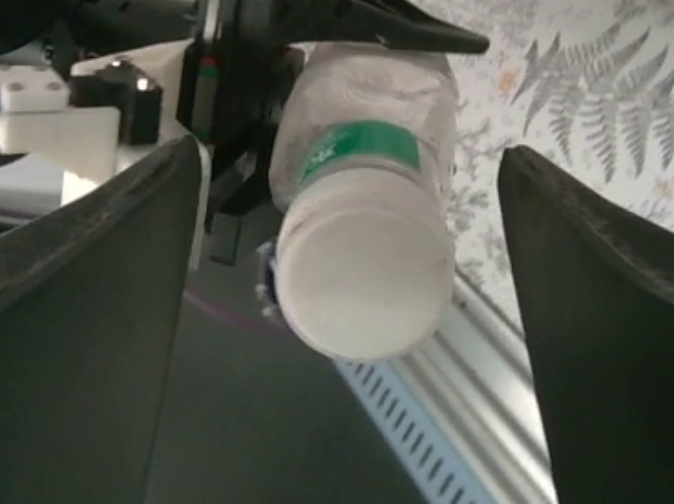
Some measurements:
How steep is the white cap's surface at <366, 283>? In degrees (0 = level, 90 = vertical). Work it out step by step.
Normal (right, down, forward): [-0.03, 0.43, -0.90]
Up: [-0.74, -0.11, -0.66]
Result: 55 degrees

